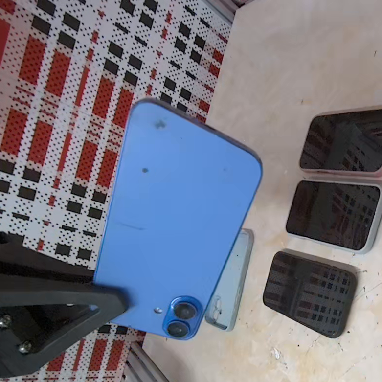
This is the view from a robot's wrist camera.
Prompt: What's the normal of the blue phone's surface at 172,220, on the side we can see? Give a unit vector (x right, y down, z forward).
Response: x=-0.21, y=0.33, z=-0.92

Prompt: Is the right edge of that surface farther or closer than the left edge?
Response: Closer.

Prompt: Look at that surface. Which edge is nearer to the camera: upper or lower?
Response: Upper.

